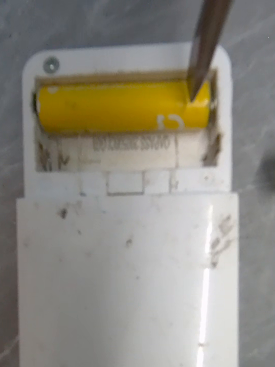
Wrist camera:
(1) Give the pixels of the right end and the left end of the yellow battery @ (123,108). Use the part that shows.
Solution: (210,108) and (36,108)
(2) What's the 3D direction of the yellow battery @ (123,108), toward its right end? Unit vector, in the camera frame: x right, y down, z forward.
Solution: [1.00, 0.02, -0.06]
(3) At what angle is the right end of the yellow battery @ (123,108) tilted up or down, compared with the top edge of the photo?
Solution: 0 degrees
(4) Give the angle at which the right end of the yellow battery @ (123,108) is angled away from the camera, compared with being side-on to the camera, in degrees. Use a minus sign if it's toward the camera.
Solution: -6
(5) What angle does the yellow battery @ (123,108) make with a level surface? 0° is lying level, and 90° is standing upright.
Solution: 16 degrees
